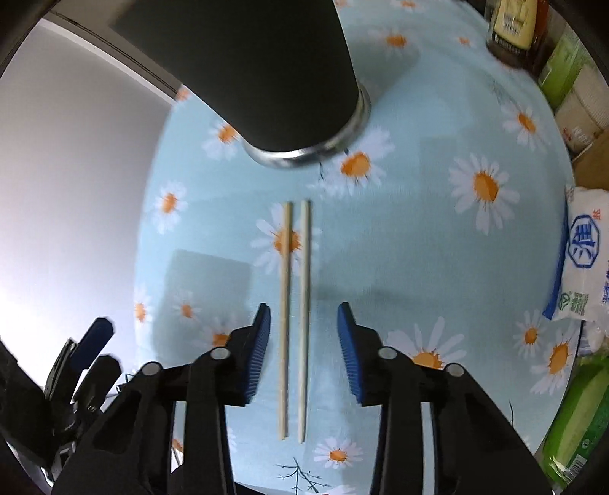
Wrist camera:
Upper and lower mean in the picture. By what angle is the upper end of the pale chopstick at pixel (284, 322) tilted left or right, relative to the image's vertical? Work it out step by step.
Ends: upper (288, 202); lower (283, 439)
Result: 1° right.
